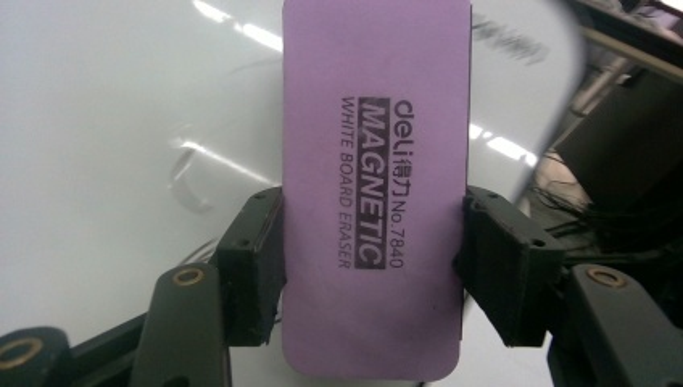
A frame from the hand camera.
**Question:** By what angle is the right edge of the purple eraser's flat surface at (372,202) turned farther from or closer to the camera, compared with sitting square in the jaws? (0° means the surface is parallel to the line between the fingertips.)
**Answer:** 3 degrees closer to the camera.

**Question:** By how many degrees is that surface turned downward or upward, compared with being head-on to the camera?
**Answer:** 9 degrees downward.

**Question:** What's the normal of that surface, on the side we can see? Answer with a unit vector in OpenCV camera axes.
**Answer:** [-0.05, 0.13, -0.99]

